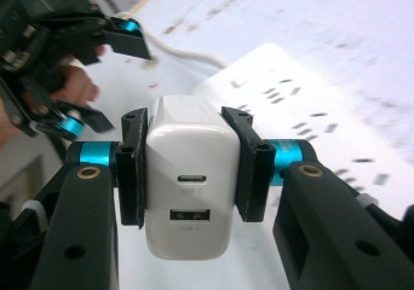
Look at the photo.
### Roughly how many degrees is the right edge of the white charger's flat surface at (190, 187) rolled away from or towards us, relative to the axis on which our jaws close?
Towards by 2 degrees.

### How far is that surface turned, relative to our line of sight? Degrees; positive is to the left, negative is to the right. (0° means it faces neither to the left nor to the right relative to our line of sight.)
-4

